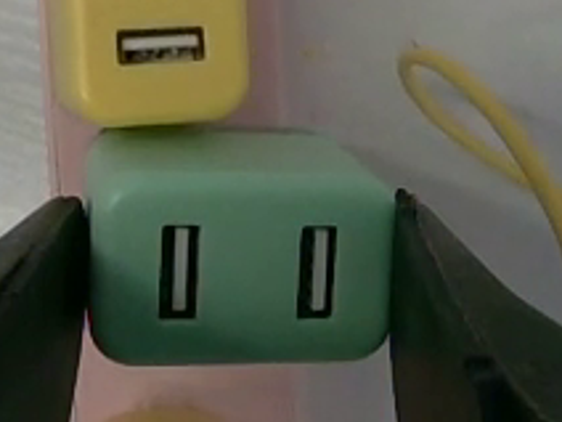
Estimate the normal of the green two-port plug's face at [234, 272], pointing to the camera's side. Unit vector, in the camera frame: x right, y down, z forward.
(0.10, 0.28, -0.95)

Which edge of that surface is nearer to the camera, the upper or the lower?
upper

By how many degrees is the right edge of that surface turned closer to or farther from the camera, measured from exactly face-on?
farther by 4°

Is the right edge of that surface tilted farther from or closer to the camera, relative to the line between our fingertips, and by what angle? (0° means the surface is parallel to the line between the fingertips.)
farther by 6°

